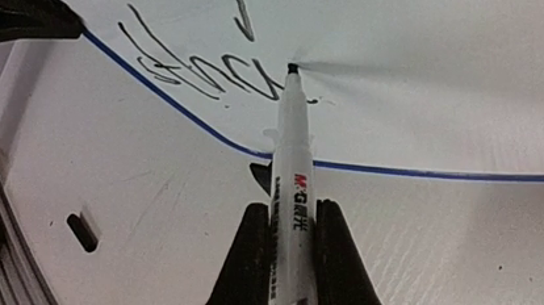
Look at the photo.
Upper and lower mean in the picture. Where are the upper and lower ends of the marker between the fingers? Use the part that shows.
[293, 65] and [292, 304]
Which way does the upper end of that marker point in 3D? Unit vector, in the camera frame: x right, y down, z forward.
(0.04, -0.71, 0.70)
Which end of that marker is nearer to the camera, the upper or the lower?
Lower.
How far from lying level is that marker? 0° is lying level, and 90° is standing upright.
27°.
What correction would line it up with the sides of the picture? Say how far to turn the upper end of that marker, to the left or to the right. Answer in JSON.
{"turn": "none", "degrees": 0}
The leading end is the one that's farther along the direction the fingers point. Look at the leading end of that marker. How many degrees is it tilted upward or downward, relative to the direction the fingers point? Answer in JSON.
{"direction": "down", "degrees": 1}
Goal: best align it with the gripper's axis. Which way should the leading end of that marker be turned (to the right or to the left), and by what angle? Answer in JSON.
{"turn": "none", "degrees": 0}
